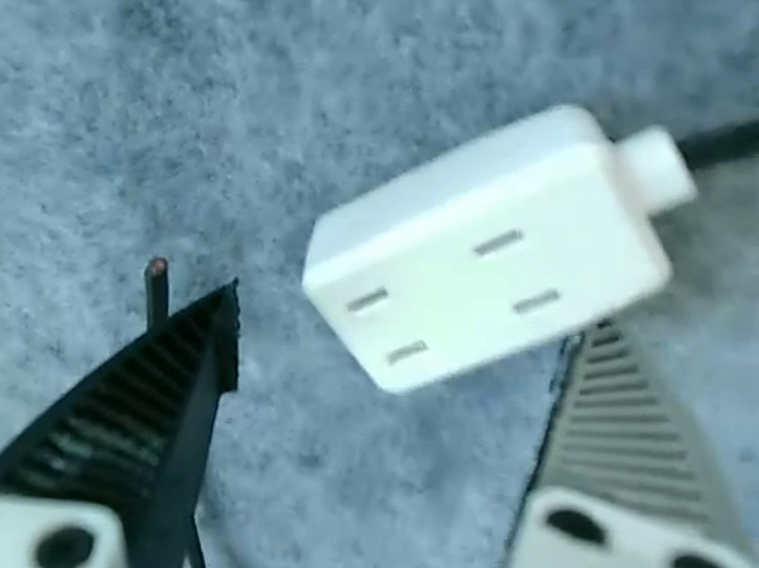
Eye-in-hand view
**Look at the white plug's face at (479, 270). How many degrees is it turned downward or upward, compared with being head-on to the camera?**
34 deg downward.

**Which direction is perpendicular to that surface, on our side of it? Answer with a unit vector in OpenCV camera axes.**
(-0.11, 0.58, -0.81)

